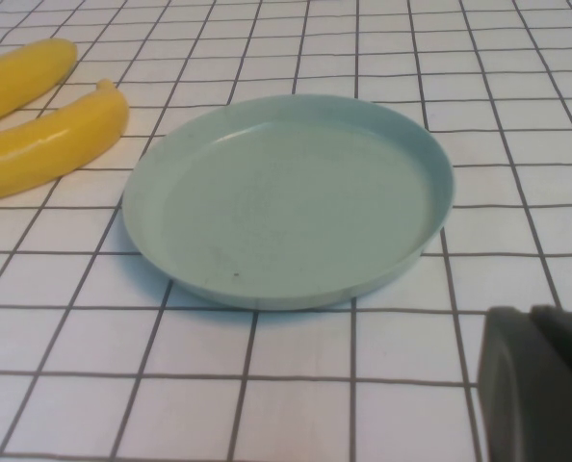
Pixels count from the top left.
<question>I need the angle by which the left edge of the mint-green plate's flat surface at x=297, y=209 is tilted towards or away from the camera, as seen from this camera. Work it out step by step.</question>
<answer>Normal (right, down, forward): [-0.09, -0.73, -0.67]
Result: Away from the camera by 7°.</answer>
